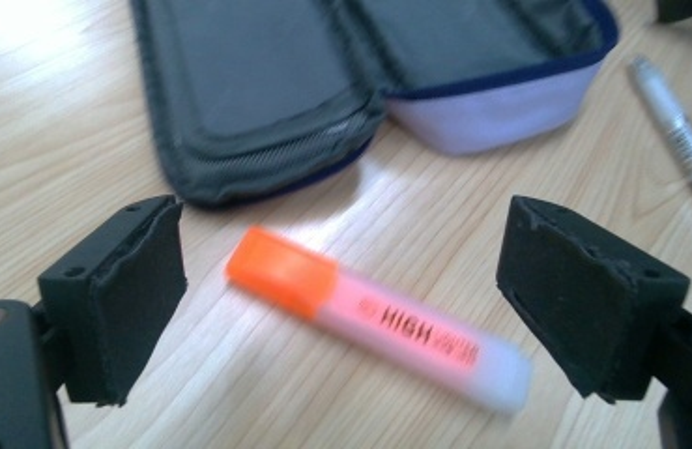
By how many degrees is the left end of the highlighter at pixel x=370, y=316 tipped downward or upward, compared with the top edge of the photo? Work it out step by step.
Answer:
Ends: left x=234, y=250; right x=528, y=391
Result: up by 26 deg
